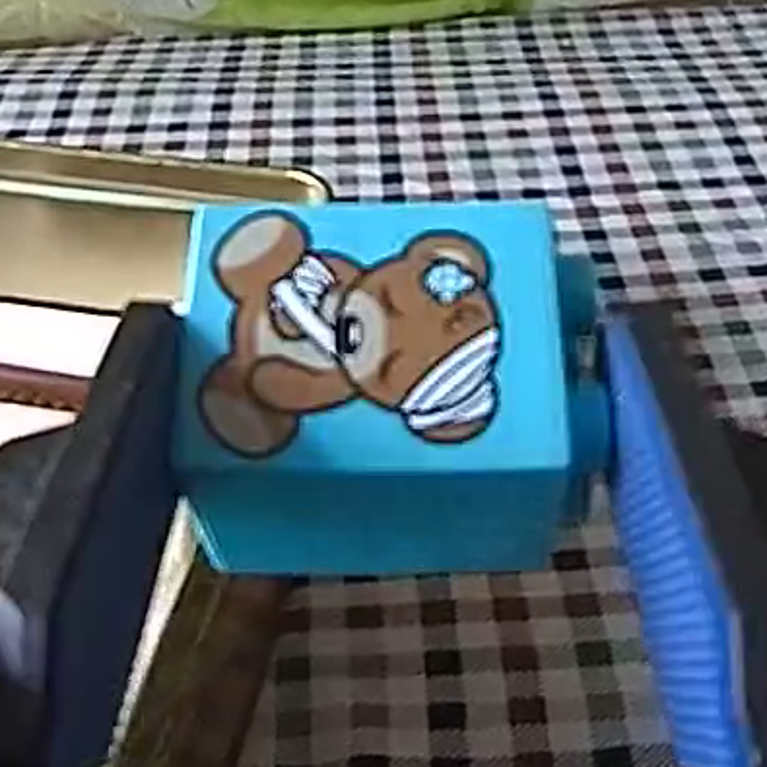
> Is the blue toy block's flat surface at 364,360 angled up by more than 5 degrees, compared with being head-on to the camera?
yes
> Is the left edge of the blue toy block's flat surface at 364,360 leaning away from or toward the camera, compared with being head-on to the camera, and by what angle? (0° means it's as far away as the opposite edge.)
away by 4 degrees
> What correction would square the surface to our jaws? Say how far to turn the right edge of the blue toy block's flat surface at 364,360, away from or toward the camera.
turn it away from the camera by 4 degrees
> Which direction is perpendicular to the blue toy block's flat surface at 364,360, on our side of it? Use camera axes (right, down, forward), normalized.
x=-0.06, y=-0.44, z=-0.90
